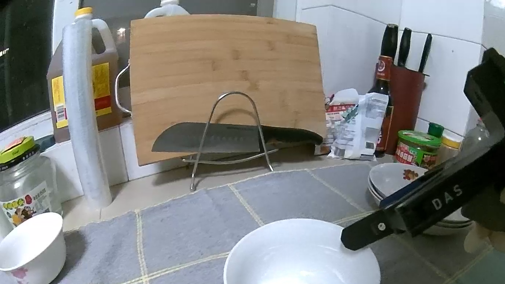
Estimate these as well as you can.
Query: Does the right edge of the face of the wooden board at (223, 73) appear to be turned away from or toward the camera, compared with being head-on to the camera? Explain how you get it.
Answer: Normal (right, down, forward): (0.40, -0.06, -0.91)
Result: away from the camera
